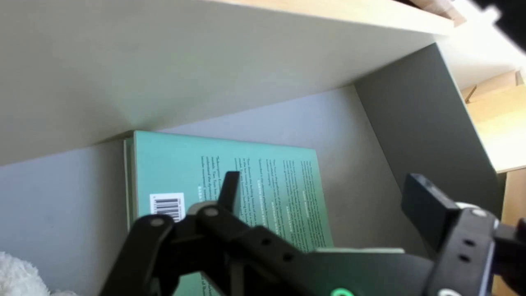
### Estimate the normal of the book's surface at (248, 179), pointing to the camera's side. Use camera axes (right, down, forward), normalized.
(0.67, -0.26, -0.70)

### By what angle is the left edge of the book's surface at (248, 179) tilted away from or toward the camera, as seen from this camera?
40 degrees toward the camera

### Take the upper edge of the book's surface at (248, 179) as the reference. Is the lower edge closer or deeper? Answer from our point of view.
closer

